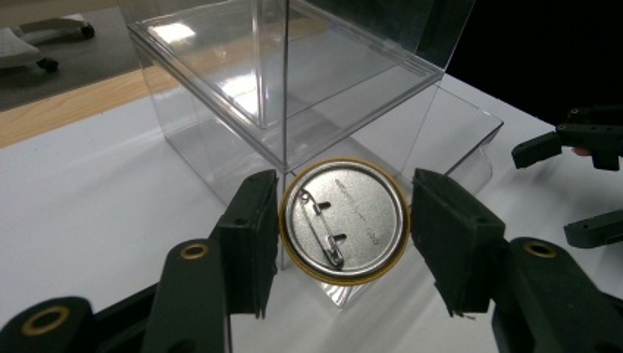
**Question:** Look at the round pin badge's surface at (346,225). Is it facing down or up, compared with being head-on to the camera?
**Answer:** up

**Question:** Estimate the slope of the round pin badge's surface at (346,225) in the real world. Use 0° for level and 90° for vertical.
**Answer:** 20 degrees

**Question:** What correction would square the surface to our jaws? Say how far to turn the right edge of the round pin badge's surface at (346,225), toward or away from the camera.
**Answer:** turn it toward the camera by 1 degree

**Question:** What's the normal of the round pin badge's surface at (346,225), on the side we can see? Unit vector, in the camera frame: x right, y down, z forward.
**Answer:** x=0.02, y=-0.37, z=-0.93

